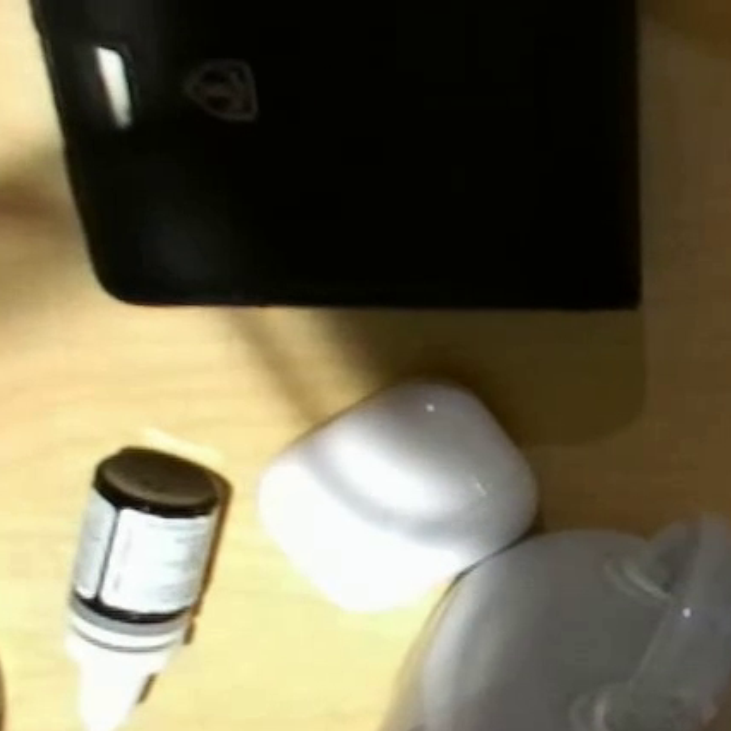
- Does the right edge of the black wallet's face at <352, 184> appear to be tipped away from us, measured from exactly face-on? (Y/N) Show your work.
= Normal (right, down, forward): x=-0.20, y=0.26, z=-0.95
Result: N
